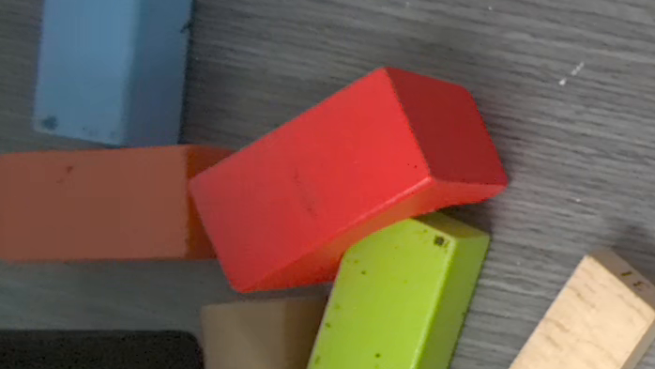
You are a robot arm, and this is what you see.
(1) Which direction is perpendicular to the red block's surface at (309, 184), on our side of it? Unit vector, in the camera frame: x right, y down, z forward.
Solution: (-0.72, 0.03, -0.70)
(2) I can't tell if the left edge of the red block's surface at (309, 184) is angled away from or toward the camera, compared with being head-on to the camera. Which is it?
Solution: away
